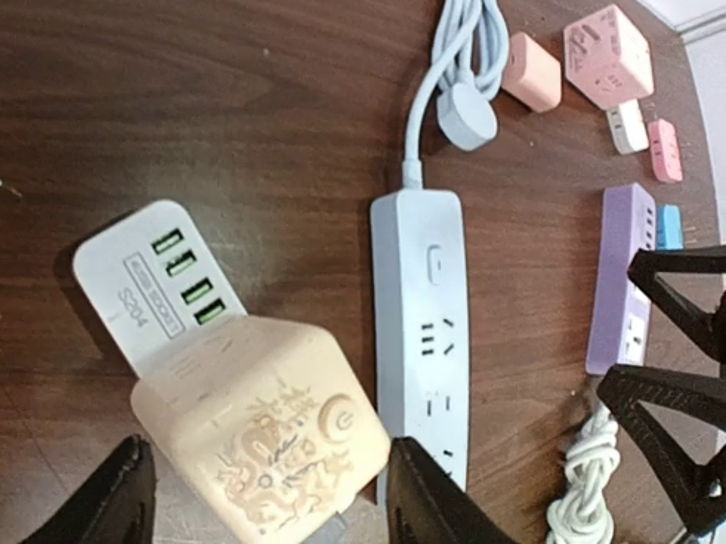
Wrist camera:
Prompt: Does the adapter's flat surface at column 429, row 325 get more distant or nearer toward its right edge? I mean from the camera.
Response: more distant

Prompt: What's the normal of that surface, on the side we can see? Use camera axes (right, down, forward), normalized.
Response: [0.55, -0.04, -0.84]

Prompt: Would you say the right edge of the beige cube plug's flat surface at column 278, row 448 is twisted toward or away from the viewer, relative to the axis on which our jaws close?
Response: away

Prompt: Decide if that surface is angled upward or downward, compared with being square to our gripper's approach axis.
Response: up

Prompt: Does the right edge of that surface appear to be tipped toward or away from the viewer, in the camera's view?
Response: away

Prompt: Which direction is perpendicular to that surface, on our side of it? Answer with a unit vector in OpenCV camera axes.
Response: [0.60, -0.02, -0.80]

